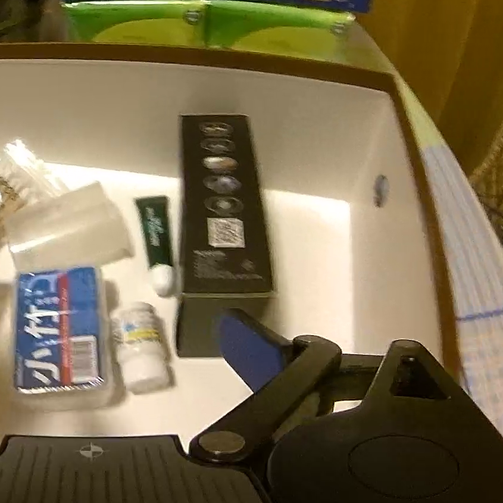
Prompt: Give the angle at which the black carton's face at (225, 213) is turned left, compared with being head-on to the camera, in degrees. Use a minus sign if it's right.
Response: -6

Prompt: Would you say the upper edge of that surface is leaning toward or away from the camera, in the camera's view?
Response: away

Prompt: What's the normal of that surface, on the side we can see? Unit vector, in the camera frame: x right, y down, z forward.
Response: [0.14, -0.56, -0.82]

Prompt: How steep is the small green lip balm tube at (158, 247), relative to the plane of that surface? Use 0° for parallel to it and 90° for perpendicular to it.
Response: 6°

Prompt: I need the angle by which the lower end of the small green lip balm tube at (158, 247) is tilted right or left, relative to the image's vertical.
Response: 8° right

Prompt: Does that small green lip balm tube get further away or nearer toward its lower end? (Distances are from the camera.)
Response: nearer

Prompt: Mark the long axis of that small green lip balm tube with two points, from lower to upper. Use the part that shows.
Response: (165, 297) and (150, 196)

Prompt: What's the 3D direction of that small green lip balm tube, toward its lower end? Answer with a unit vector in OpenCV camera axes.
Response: [0.25, 0.76, -0.59]

